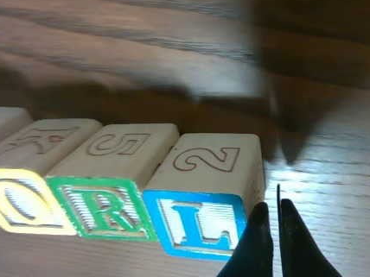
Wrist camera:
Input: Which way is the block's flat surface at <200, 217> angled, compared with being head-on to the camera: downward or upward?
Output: Downward
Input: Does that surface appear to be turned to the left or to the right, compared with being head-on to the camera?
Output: To the left
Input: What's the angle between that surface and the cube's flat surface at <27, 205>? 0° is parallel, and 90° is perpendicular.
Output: 3 degrees
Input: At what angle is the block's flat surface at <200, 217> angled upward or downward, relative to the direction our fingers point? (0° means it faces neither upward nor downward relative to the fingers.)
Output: 4 degrees downward
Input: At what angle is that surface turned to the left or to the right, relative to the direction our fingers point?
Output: 4 degrees to the left
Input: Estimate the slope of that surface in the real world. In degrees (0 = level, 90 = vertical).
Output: 3 degrees
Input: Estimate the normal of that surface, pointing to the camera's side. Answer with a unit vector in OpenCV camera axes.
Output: x=-0.31, y=0.53, z=-0.79
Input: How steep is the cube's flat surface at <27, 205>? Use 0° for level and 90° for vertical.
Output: 2 degrees
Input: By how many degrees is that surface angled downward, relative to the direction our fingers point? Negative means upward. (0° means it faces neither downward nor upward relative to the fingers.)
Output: 4
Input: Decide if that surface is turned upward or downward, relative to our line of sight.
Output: Downward
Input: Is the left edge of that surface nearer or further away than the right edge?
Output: Further away
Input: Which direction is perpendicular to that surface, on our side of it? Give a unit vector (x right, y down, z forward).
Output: x=-0.35, y=0.52, z=-0.78
